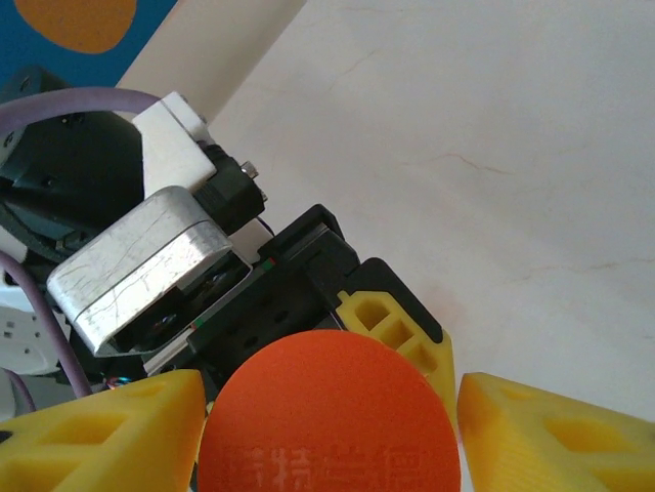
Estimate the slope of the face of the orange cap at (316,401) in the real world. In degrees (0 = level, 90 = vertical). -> 27°
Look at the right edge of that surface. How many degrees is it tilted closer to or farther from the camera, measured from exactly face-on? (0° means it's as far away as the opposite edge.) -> closer by 4°
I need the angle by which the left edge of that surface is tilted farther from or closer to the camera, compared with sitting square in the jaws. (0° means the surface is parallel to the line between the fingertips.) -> farther by 3°
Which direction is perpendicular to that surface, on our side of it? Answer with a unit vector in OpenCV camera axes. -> x=-0.05, y=-0.35, z=-0.94
